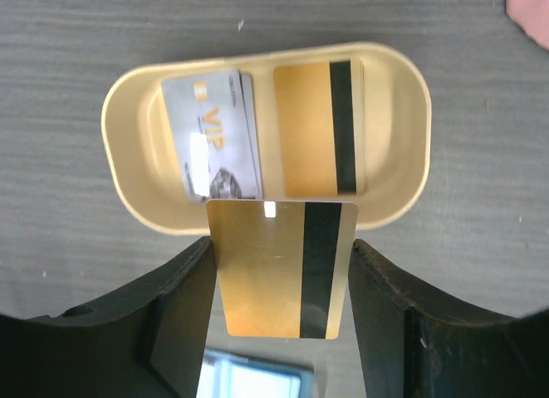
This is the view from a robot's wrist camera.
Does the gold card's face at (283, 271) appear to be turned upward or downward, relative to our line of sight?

downward

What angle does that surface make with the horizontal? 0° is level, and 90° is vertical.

13 deg

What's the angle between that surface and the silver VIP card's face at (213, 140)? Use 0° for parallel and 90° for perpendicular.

12 deg

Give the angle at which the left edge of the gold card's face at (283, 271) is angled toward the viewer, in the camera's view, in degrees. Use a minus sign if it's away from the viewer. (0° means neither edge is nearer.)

-2

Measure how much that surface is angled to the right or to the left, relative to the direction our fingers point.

1 deg to the left

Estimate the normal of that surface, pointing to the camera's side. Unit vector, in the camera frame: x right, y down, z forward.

[-0.05, 0.50, -0.86]

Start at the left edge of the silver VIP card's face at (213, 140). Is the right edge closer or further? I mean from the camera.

closer

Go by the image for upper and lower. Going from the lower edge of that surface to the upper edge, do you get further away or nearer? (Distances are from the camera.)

nearer

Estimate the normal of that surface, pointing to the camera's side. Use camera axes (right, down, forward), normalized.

[-0.16, 0.33, -0.93]

